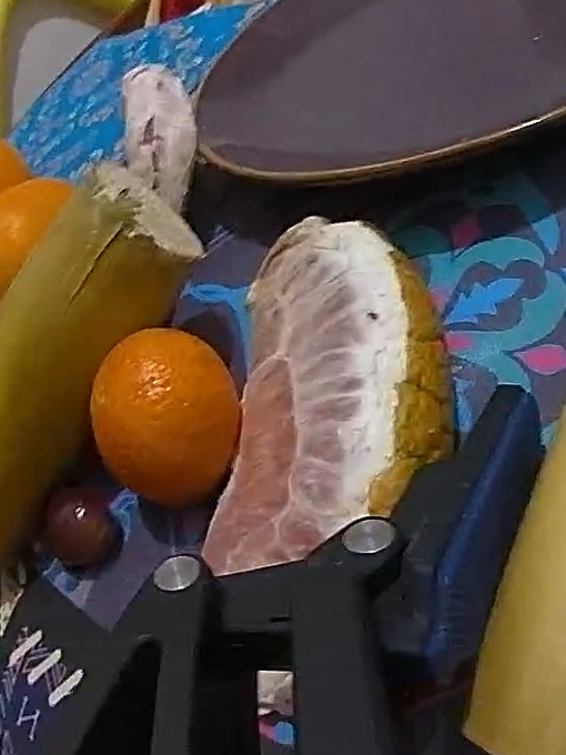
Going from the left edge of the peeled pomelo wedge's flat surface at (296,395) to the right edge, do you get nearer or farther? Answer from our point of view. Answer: nearer
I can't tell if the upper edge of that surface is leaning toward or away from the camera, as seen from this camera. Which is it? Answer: away from the camera
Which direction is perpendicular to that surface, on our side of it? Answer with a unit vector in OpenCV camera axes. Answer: x=-0.72, y=-0.47, z=-0.51
